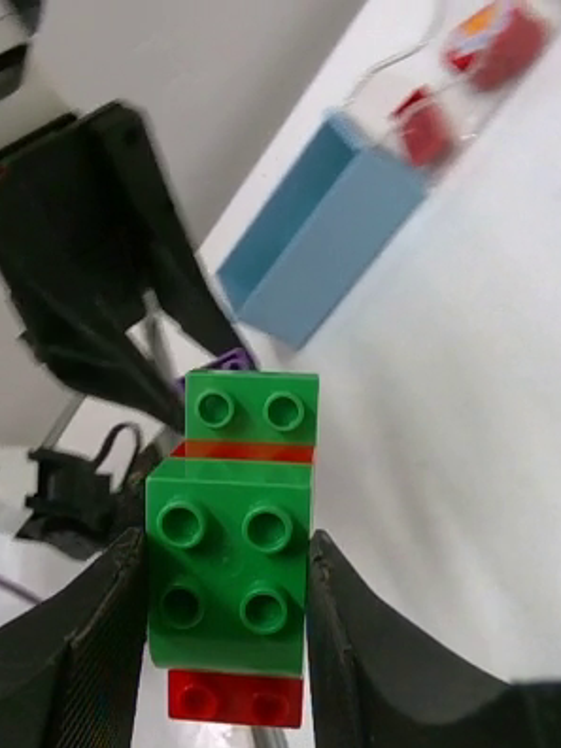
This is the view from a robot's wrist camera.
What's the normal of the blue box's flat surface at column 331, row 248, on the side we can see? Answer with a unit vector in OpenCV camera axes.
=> [0.32, 0.62, -0.72]
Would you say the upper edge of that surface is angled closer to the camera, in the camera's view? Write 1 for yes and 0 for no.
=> 1
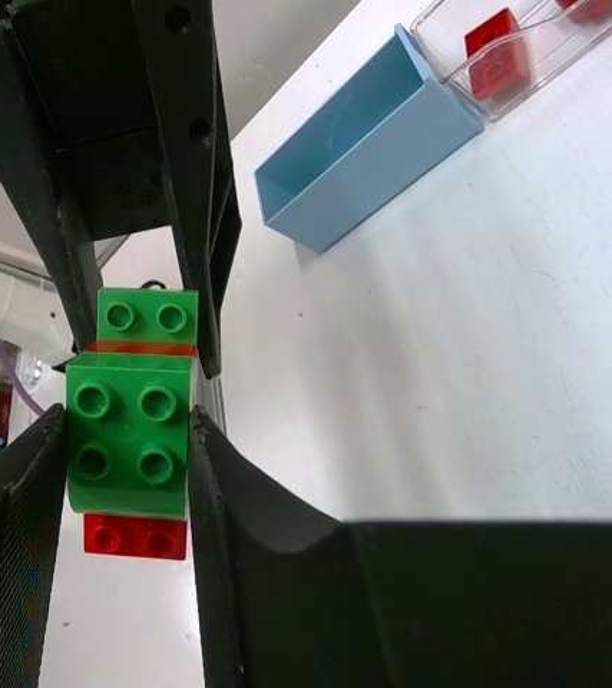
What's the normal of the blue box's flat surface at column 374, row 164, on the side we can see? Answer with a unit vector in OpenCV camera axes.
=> [0.20, 0.83, -0.52]
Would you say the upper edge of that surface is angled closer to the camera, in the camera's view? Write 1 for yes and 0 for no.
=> 1
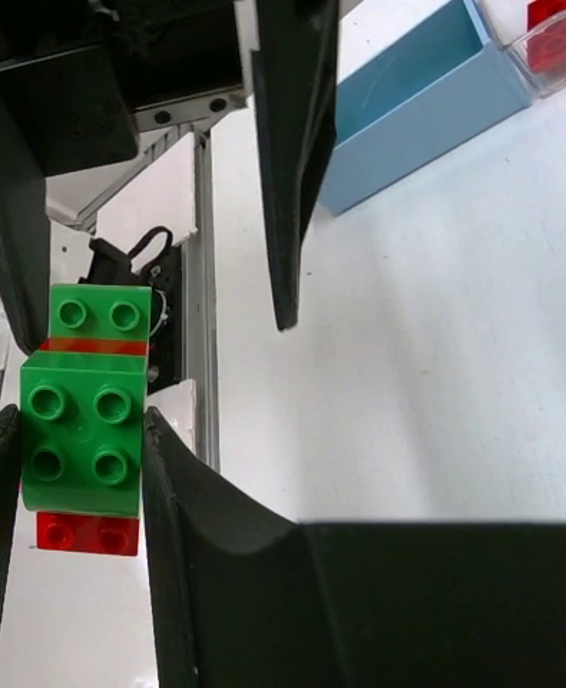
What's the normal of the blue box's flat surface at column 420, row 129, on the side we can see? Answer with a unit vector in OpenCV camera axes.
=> [0.11, 0.87, -0.47]
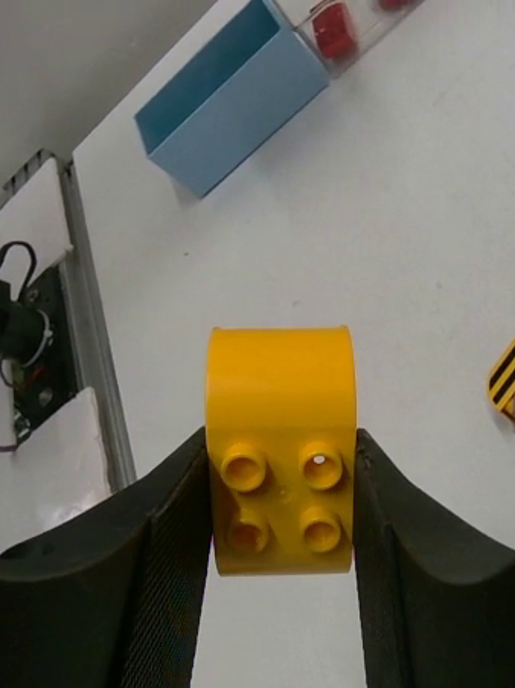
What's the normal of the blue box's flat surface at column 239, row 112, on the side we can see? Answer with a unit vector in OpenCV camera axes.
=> [0.31, 0.75, -0.58]
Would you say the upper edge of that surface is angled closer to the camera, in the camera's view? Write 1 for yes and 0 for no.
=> 1
